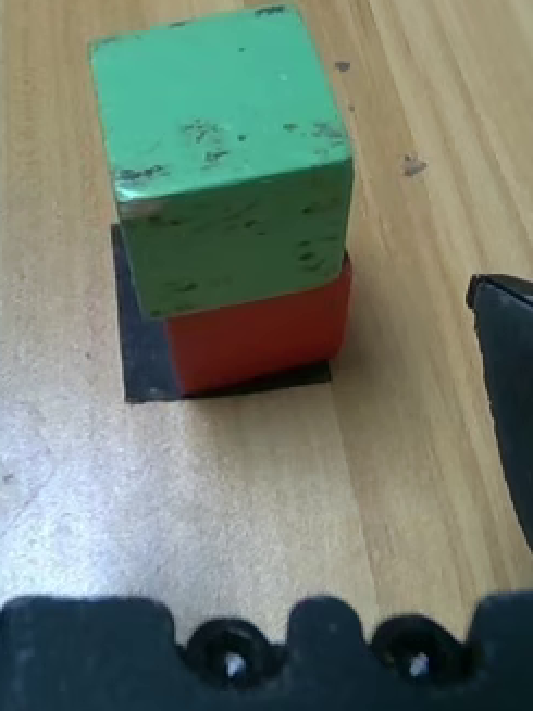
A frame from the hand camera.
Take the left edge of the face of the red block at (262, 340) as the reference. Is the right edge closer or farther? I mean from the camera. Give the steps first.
Normal (right, down, forward): (0.30, 0.83, -0.46)
Result: farther
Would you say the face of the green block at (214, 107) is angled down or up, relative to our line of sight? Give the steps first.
Normal (right, down, forward): (0.01, -0.44, -0.90)
Result: up
